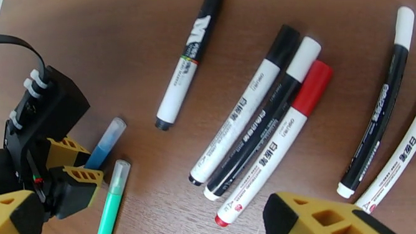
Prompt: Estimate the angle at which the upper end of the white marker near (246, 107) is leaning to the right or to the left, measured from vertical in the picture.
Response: 33 degrees right

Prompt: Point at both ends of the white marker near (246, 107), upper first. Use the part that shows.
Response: (292, 28) and (192, 183)

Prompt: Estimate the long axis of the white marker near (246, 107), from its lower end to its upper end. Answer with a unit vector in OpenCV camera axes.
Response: x=0.53, y=-0.82, z=-0.22

